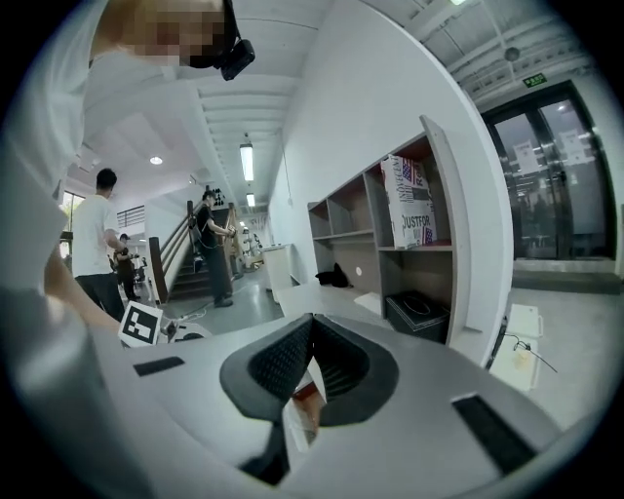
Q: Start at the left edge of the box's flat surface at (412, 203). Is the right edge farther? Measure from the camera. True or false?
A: true
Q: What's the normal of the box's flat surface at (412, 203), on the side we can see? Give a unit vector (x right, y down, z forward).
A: (0.29, 0.03, -0.96)
